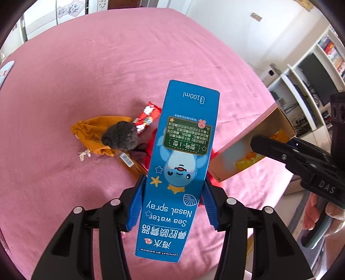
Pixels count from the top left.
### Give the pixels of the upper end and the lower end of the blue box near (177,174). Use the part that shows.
(195,84) and (156,261)

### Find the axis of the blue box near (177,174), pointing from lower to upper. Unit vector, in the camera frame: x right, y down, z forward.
x=0.21, y=-0.97, z=0.12

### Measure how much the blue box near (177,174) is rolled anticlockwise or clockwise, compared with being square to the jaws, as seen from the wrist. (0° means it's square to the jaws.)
Clockwise by 13 degrees

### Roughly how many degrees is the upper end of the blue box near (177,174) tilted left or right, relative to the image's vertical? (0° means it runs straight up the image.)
Right by 12 degrees

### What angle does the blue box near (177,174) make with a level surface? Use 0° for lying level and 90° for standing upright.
17 degrees

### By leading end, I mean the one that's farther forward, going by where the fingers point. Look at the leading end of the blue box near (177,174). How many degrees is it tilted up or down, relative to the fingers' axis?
Up by 69 degrees

